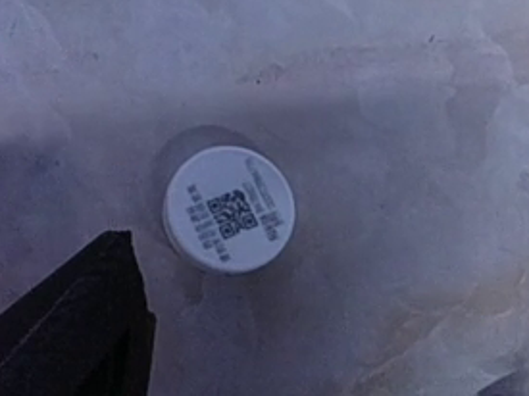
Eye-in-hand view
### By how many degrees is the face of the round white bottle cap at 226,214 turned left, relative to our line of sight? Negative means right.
-8

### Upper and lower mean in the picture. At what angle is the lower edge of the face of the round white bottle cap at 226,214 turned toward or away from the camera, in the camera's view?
toward the camera by 6°

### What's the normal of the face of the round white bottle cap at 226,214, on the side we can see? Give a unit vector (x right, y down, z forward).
x=0.19, y=-0.13, z=-0.97

